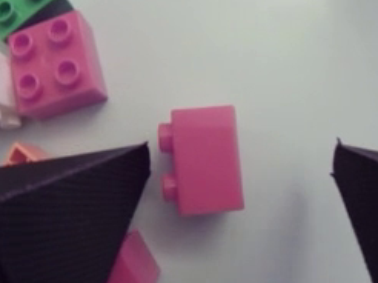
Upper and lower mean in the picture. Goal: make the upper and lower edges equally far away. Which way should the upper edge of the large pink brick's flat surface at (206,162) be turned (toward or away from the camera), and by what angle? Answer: 0 deg
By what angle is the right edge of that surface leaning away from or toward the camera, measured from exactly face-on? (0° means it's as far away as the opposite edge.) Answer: 0 deg
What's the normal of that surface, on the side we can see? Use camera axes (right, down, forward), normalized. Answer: x=-0.05, y=-0.05, z=-1.00
